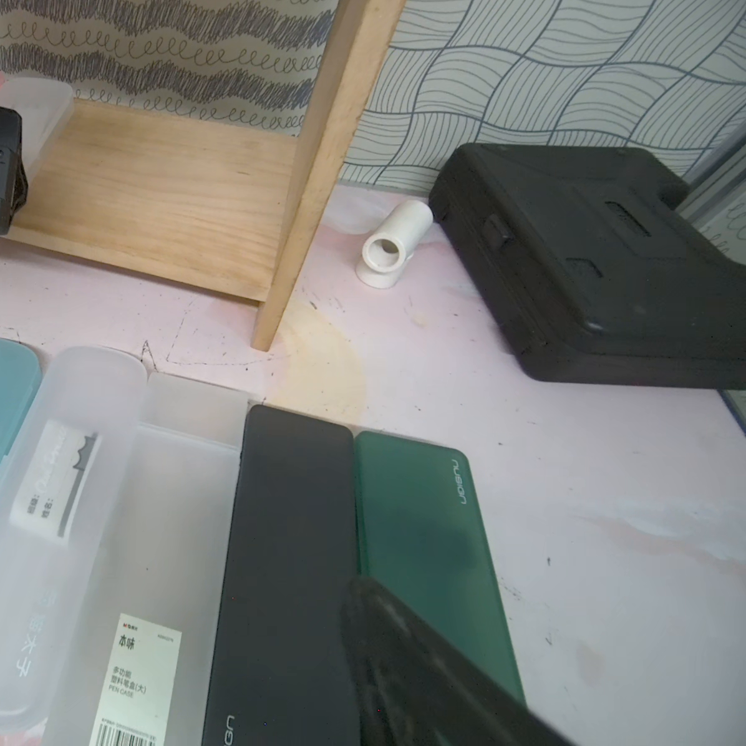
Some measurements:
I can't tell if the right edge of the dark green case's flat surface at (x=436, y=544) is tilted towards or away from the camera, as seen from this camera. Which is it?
Away from the camera
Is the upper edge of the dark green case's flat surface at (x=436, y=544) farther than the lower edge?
Yes
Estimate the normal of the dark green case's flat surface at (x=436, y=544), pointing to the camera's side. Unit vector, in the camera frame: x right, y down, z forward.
[0.42, -0.57, -0.71]
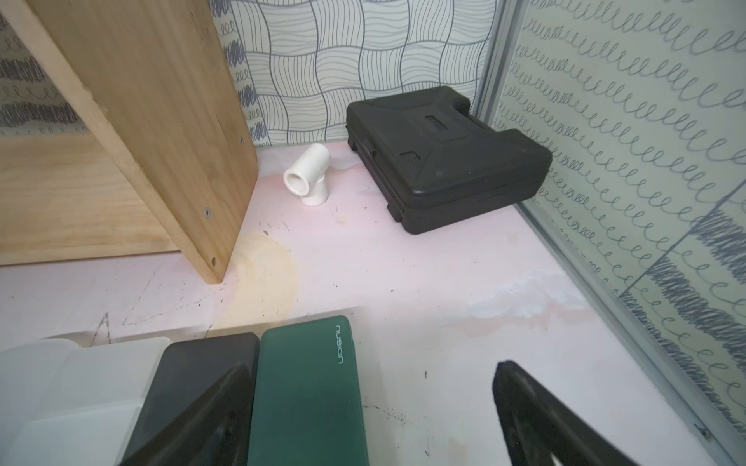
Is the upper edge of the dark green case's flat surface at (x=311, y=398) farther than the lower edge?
Yes
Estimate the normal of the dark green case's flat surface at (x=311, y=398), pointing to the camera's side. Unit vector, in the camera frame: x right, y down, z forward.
[0.00, -0.68, -0.73]
